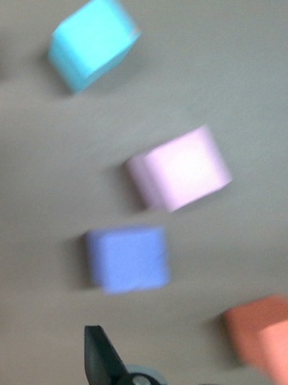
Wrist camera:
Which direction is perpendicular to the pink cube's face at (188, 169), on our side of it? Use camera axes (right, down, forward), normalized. [0.36, -0.02, -0.93]
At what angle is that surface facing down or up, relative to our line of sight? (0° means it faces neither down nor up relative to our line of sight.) 5 degrees up.
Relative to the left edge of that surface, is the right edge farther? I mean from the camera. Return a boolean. True
